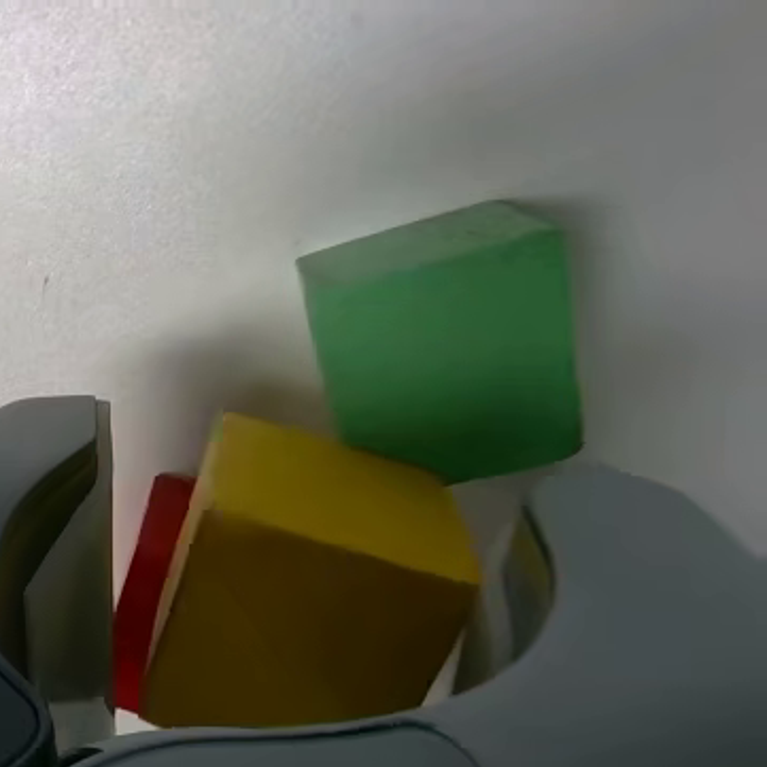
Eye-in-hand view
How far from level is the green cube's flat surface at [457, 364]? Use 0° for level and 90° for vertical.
2 deg
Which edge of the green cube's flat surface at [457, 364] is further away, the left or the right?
right
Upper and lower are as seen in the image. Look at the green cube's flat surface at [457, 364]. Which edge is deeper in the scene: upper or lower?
lower
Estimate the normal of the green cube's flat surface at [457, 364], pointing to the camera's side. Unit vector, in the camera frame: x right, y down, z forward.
x=0.14, y=0.29, z=-0.95
